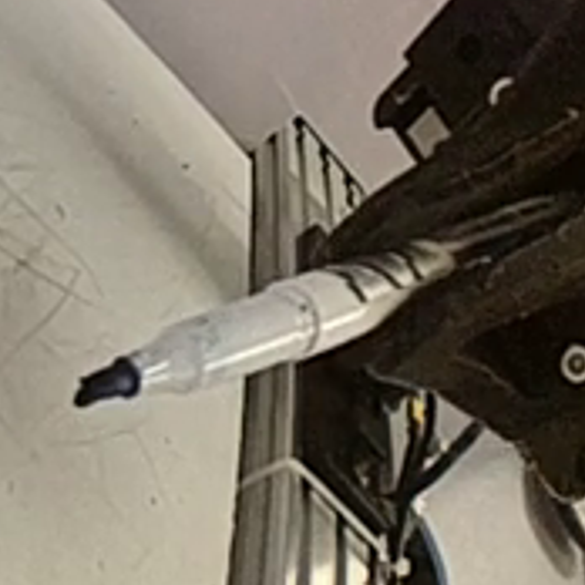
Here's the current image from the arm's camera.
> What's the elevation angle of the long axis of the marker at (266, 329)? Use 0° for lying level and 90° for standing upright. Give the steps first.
Ends: right (454, 251); left (74, 398)
Axis, left to right (right, down, forward): (0.66, -0.23, 0.72)
Up: (0.79, -0.50, -0.34)
Result: 23 deg.
